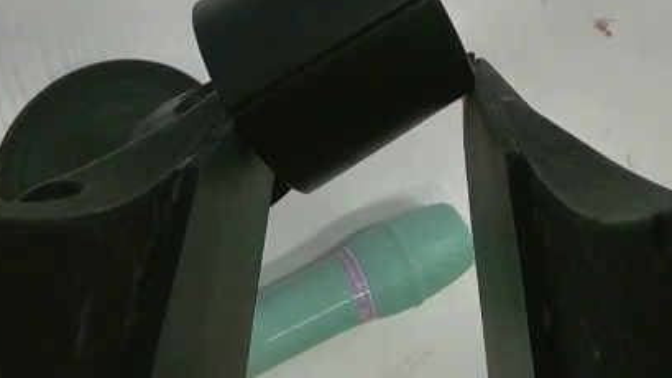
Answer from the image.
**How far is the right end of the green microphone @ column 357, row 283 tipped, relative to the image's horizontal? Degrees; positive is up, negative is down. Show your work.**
Ends: right column 467, row 227; left column 237, row 343
Result: 27

